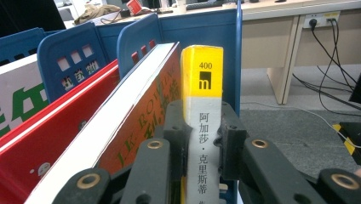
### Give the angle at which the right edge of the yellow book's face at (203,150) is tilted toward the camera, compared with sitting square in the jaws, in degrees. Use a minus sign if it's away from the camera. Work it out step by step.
Normal (right, down, forward): [0.09, 0.06, -0.99]
Line between the fingertips: [1.00, 0.01, 0.01]
Result: -5

